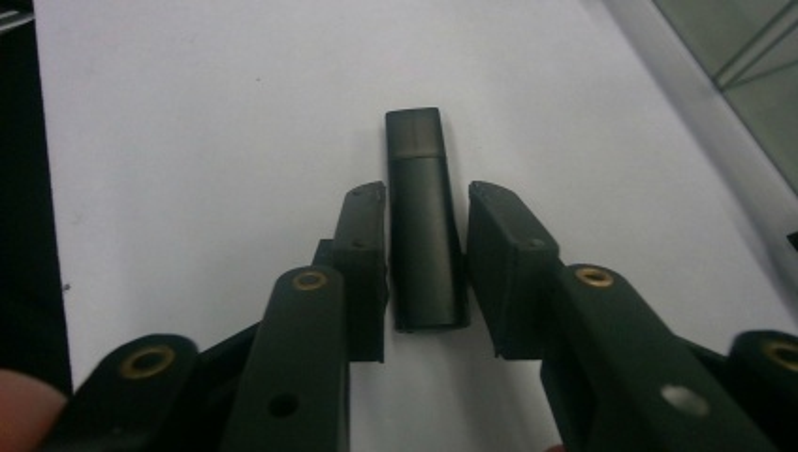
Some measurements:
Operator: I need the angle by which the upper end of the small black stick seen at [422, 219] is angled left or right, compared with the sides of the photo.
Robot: 6° left
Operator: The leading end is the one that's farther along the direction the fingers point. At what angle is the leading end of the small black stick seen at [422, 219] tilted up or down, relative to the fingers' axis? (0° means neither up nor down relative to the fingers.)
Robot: 55° up
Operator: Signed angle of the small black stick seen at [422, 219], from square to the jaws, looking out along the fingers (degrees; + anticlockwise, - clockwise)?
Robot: 6
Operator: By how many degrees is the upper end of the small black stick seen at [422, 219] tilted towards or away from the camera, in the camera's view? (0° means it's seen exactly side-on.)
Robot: 19° away
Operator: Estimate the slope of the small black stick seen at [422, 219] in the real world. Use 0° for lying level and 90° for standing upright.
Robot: 0°
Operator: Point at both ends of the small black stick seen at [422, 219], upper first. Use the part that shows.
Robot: [411, 108] and [434, 330]
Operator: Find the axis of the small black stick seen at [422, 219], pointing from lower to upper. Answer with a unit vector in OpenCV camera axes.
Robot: [-0.08, -0.95, 0.29]
